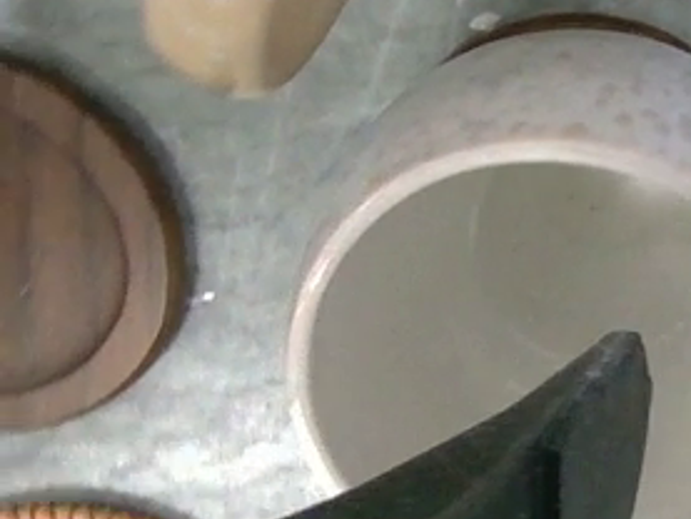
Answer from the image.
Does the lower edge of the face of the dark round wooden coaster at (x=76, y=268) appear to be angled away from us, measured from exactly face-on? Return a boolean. true
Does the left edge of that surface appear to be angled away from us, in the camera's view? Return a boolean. true
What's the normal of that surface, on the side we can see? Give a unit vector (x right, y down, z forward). (-0.32, 0.32, -0.89)
